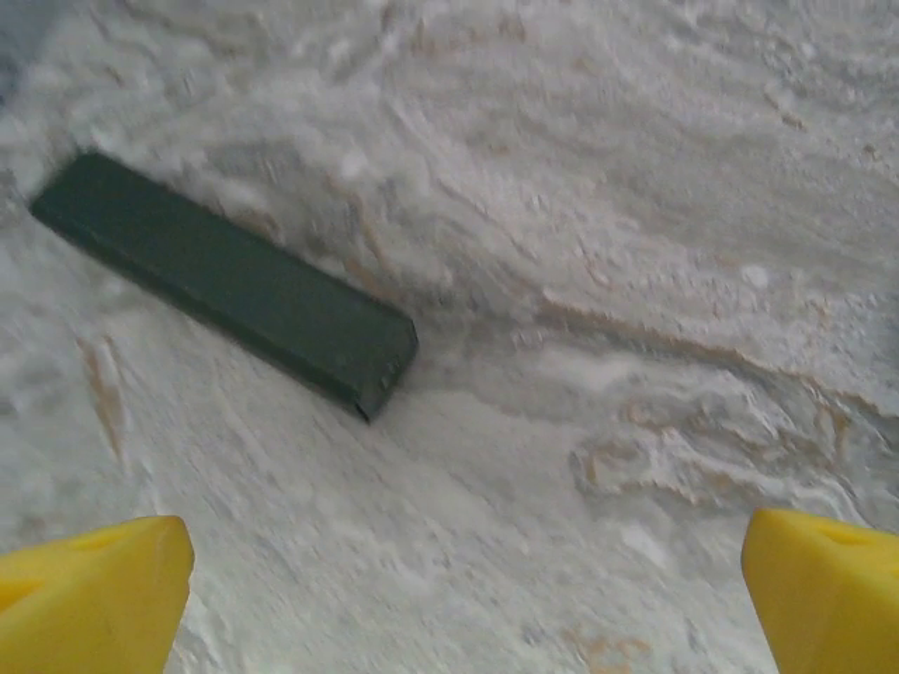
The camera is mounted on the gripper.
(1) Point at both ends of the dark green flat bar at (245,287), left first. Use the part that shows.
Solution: (53,171) and (400,381)
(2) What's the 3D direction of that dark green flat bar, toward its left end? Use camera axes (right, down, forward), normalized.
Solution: [-0.85, -0.48, 0.22]
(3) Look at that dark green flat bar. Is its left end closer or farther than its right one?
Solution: farther
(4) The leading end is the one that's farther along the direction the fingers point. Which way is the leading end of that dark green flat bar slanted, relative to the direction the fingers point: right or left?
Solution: left
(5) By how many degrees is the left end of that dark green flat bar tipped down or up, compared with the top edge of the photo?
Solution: up by 31 deg
